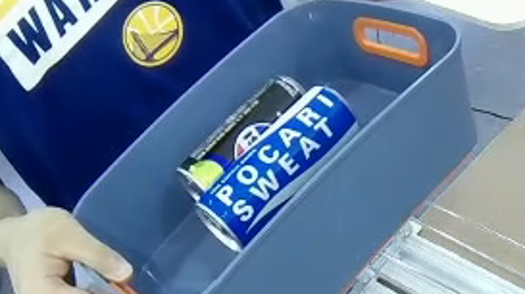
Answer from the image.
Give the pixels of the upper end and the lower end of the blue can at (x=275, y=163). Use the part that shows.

(x=341, y=97) and (x=212, y=232)

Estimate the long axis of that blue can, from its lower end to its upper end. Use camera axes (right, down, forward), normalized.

x=0.68, y=-0.69, z=0.26

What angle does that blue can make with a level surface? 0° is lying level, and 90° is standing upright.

3 degrees.

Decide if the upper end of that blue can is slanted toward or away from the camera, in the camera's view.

Away.

